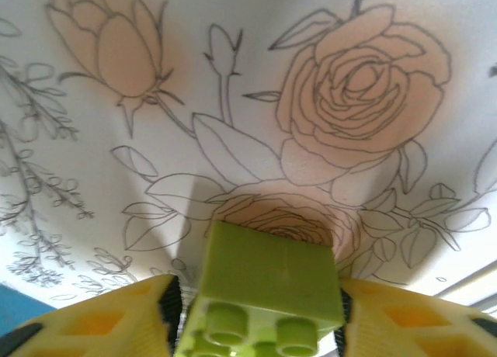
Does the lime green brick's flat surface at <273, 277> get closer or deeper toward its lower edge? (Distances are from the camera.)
closer
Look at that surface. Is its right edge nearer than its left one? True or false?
false
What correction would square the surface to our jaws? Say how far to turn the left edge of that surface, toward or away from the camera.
turn it 15° away from the camera
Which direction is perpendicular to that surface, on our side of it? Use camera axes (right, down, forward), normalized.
(0.25, -0.53, -0.81)
